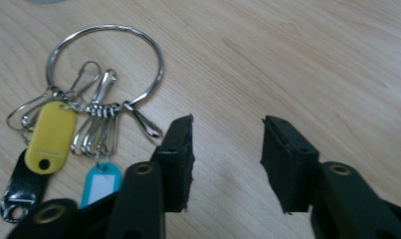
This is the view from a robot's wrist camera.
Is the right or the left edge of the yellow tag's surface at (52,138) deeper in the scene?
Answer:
right
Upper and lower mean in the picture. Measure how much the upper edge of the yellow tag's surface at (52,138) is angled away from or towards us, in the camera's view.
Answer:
away by 11°
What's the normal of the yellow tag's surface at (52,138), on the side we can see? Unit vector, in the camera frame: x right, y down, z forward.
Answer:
(0.73, -0.25, -0.64)
